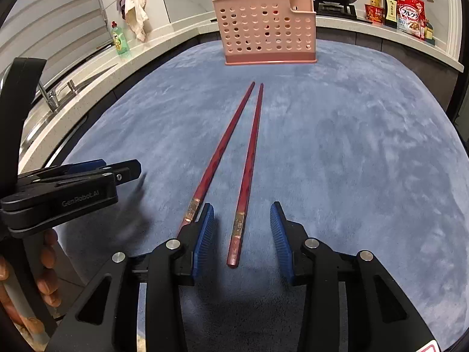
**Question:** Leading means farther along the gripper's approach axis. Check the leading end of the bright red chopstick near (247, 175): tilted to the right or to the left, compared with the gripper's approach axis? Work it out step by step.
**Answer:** Ends: upper (262, 83); lower (231, 267)
Axis, lower to upper (right, down, forward): x=0.18, y=-0.80, z=0.57
Fingers: x=0.04, y=-0.32, z=0.95
Result: Right.

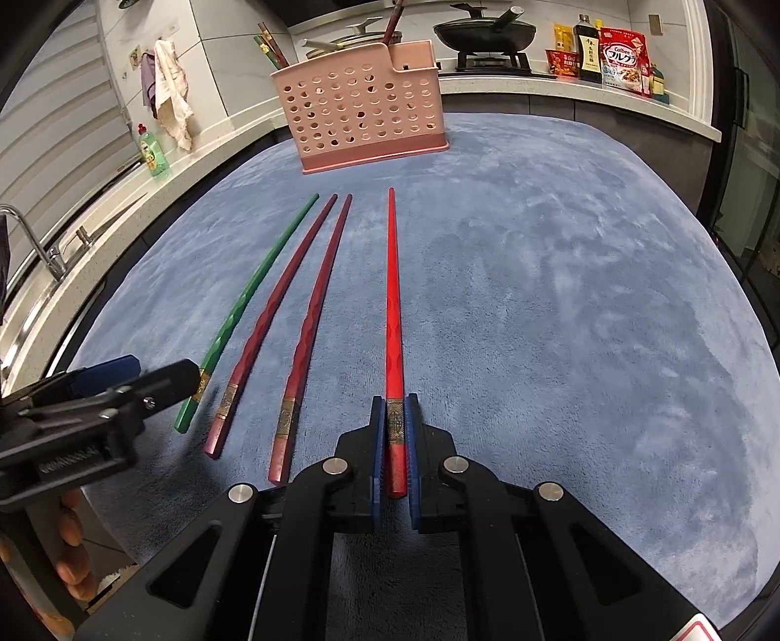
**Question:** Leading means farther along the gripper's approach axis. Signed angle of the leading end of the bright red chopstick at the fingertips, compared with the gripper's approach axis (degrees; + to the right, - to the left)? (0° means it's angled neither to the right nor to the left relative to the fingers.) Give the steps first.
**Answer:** Ends: upper (391, 188); lower (396, 498)
Axis, lower to upper (right, down, forward): x=0.00, y=-0.73, z=0.68
Fingers: x=0.02, y=-0.22, z=0.98
Result: -1

